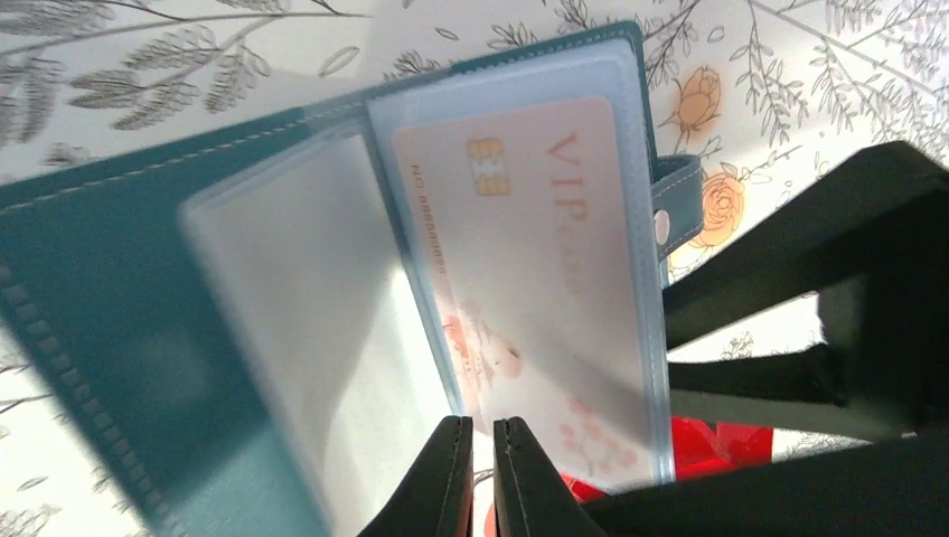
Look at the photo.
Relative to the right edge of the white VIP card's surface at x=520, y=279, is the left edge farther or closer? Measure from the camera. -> Farther
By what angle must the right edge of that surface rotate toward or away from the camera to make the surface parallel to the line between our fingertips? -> Turn it 36° away from the camera
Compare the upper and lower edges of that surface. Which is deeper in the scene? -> Lower
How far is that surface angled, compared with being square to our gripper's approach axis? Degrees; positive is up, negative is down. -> -6
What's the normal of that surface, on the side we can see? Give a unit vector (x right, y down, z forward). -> x=-0.60, y=0.43, z=-0.68
